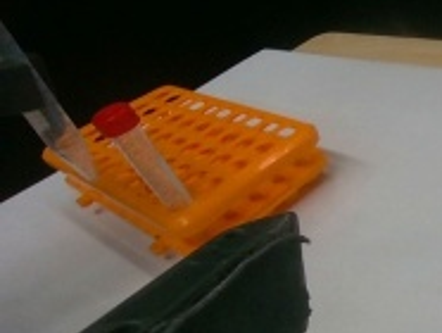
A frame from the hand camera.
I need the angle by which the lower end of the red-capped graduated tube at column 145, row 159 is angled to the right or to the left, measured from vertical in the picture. right by 38°
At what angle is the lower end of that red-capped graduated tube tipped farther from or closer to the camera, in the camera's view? farther by 31°
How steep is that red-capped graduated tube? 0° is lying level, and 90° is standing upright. 81°
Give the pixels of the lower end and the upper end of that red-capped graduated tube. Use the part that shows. column 183, row 207 and column 105, row 106
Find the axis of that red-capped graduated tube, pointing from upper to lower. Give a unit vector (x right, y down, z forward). x=0.40, y=0.72, z=0.56
